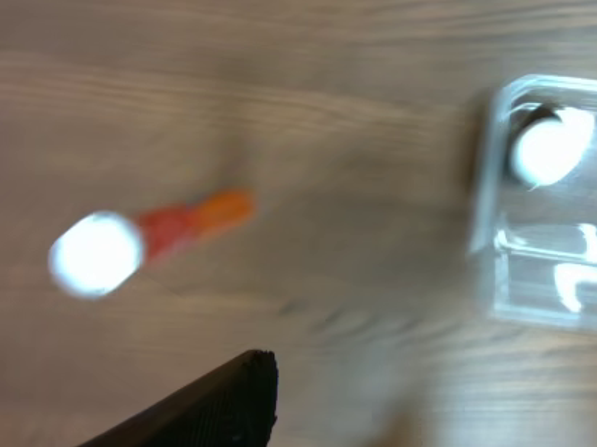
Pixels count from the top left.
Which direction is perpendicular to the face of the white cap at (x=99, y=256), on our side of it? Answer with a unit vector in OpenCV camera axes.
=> [-0.23, 0.18, -0.96]
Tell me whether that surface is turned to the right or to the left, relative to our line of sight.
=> left
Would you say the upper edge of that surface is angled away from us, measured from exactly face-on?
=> no
